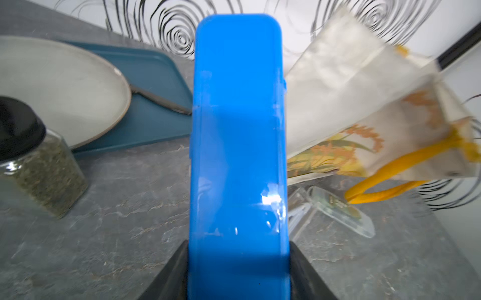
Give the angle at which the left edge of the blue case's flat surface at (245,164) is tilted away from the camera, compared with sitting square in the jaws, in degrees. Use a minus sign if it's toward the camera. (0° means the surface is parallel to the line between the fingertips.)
1
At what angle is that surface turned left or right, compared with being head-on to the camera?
right by 1 degree
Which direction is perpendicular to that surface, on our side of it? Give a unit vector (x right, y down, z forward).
x=0.00, y=-0.17, z=-0.99
